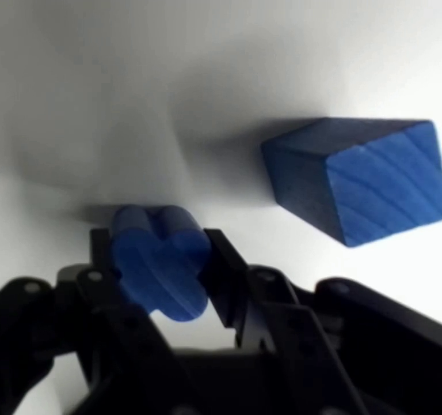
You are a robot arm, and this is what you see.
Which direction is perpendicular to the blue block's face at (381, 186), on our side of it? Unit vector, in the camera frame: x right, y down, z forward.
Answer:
x=0.17, y=0.21, z=-0.96
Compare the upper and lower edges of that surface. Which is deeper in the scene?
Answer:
the lower edge
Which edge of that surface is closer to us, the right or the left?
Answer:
the left edge
